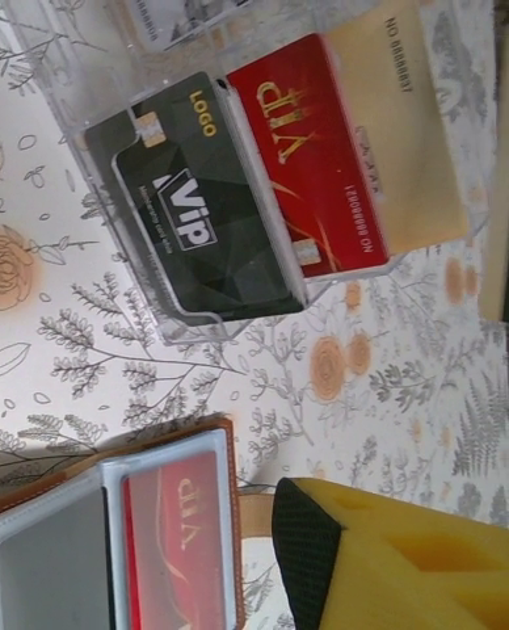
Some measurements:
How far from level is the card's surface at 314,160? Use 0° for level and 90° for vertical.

75 deg.

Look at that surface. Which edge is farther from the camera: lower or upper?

The lower edge.

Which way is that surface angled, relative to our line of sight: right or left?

Left.

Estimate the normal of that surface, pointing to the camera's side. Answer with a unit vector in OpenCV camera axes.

(-0.26, 0.51, -0.82)

